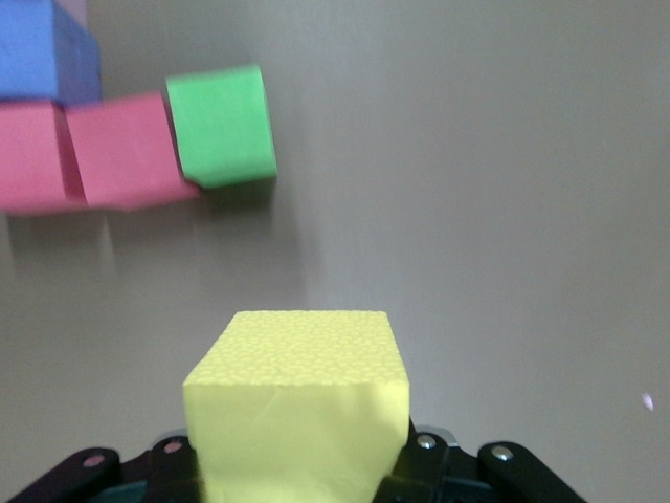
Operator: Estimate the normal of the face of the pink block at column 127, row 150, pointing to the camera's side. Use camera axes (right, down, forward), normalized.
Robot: [0.09, 0.01, -1.00]
